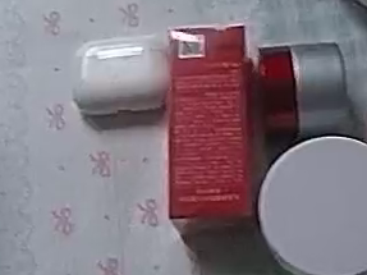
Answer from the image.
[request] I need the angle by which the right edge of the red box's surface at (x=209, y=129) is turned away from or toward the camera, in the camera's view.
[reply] Toward by 8 degrees.
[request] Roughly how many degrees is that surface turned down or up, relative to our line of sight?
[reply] Up by 20 degrees.
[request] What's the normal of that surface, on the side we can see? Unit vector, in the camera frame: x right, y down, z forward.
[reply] (-0.16, -0.33, -0.93)
